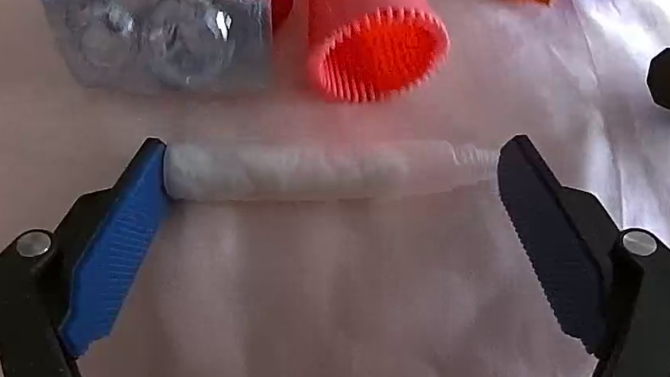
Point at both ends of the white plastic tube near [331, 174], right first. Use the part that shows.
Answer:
[497, 162] and [164, 172]
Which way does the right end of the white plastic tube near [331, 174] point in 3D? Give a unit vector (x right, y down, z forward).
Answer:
(0.98, -0.04, 0.20)
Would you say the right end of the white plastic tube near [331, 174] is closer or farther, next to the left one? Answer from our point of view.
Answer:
farther
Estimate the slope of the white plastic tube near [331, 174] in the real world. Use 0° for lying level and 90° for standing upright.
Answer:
5°
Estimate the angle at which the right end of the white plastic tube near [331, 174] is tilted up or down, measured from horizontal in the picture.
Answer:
up by 2°
